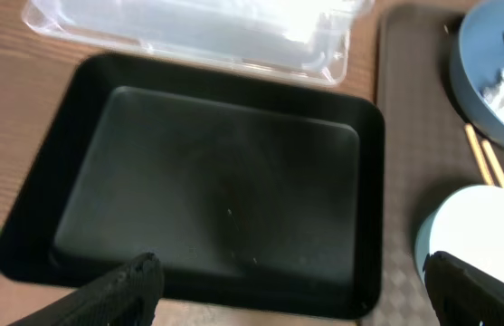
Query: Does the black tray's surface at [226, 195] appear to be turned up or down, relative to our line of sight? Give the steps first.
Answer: Normal (right, down, forward): x=0.01, y=-0.32, z=-0.95
Result: Up
